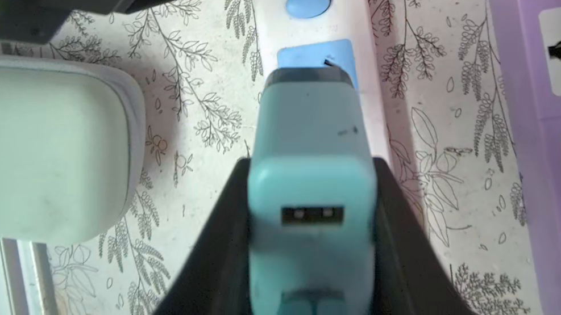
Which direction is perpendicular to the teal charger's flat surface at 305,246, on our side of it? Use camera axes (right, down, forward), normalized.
x=-0.06, y=0.55, z=-0.84
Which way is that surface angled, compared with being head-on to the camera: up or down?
Down
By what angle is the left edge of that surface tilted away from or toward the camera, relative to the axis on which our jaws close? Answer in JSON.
{"direction": "none", "degrees": 0}
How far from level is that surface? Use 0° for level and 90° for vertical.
12°
